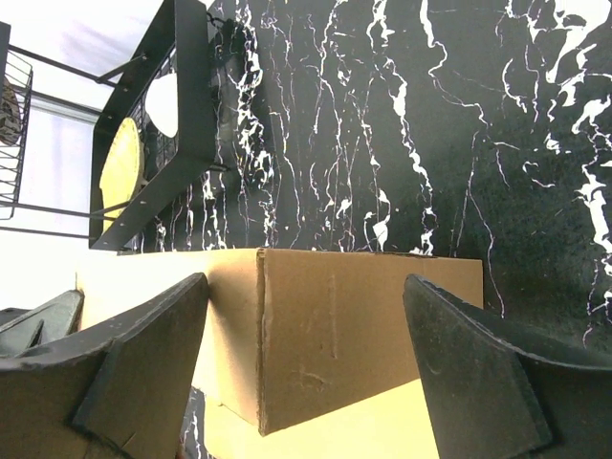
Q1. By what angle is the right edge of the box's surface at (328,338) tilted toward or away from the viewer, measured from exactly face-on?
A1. Away from the viewer by 46 deg

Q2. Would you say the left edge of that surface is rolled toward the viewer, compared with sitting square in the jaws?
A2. Yep

